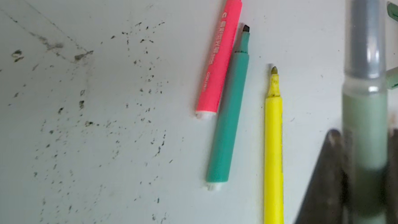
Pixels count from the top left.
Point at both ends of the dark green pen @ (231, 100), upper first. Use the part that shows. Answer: (245, 25) and (215, 190)
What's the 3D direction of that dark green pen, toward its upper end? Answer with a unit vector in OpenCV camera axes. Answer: [0.14, -0.99, 0.07]
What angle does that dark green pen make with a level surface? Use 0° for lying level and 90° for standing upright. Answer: 1 degree
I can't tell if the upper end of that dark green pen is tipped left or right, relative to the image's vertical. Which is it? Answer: Right
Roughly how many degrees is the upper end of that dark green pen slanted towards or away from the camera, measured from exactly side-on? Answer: Away from the camera by 6 degrees
